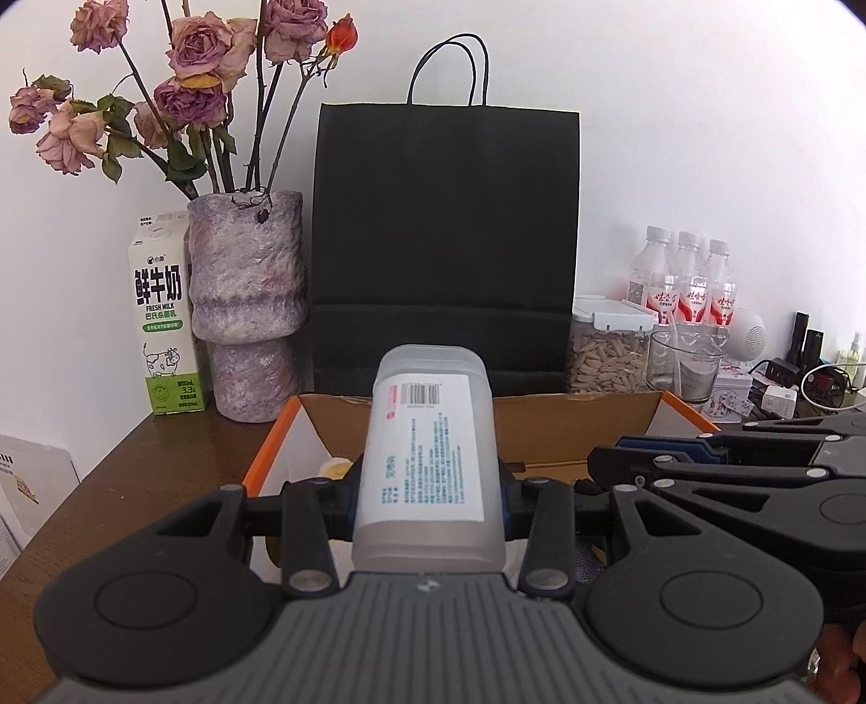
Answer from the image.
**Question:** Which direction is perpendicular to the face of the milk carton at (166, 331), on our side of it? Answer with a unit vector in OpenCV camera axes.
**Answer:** [0.33, 0.27, -0.90]

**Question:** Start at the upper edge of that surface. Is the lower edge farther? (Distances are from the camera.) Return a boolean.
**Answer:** true

